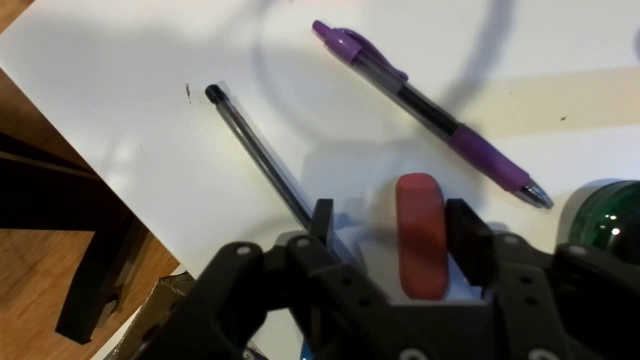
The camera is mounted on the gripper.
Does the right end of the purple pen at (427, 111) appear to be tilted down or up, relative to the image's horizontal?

down

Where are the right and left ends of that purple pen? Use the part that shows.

(548, 209) and (315, 19)

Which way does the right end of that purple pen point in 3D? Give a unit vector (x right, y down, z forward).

(0.73, 0.66, -0.15)

